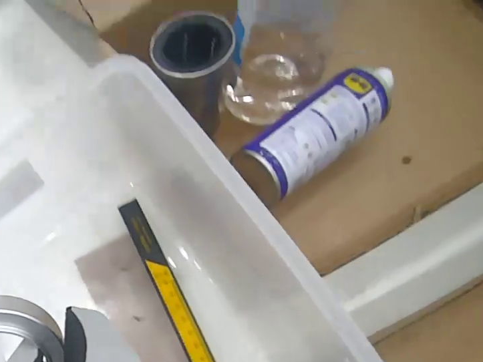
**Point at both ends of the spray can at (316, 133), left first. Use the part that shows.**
(251, 188) and (390, 70)

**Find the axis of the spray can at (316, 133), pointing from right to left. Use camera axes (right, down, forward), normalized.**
[-0.68, 0.58, -0.44]

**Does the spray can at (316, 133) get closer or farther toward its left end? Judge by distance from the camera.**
Closer.

